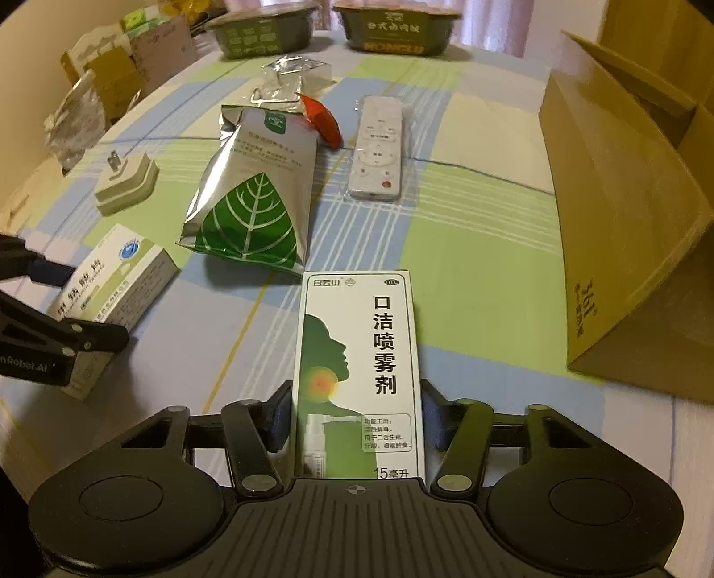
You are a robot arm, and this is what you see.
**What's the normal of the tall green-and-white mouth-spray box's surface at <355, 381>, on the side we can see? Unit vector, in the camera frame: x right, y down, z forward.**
x=-0.03, y=-0.58, z=-0.81

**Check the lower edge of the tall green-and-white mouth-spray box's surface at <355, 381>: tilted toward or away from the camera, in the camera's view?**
toward

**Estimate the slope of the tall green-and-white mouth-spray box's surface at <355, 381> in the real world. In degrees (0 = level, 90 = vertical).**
3 degrees

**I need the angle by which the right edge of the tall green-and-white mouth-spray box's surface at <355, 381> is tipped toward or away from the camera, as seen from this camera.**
toward by 2 degrees

